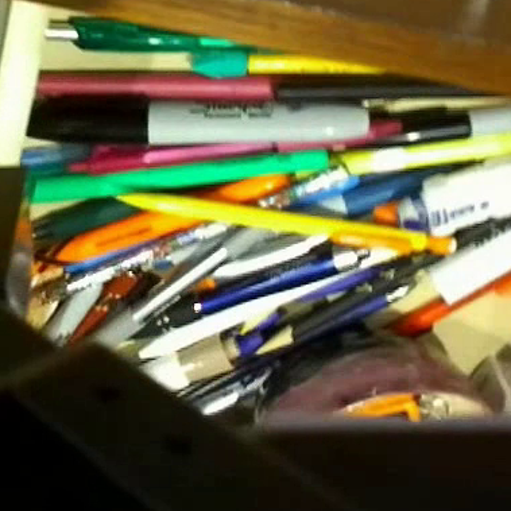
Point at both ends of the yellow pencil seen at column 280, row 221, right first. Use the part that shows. column 450, row 246 and column 119, row 197
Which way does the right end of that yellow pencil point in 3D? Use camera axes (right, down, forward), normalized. [0.96, 0.13, 0.26]
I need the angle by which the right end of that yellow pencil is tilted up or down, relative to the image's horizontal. 9° down
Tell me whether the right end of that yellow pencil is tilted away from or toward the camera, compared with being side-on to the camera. away
